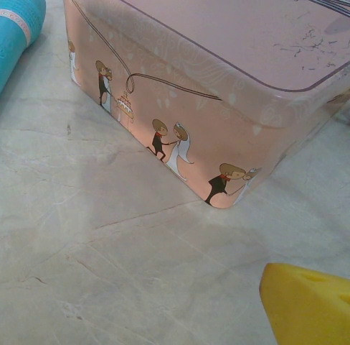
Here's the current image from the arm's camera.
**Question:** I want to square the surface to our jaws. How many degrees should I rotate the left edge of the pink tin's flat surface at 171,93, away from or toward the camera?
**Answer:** Turn it 53 deg toward the camera.

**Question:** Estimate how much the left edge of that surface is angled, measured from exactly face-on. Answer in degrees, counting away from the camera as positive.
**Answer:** 48

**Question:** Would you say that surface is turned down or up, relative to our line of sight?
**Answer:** Down.

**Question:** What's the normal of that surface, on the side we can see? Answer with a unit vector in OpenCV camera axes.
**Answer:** [-0.70, 0.49, -0.52]

